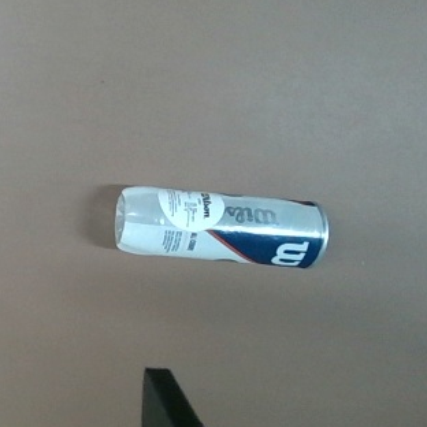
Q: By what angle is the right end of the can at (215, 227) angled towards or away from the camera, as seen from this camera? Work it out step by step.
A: Ends: right (328, 238); left (115, 218)
Axis, left to right (right, down, forward): [0.94, 0.09, 0.32]
Result: away from the camera by 20°
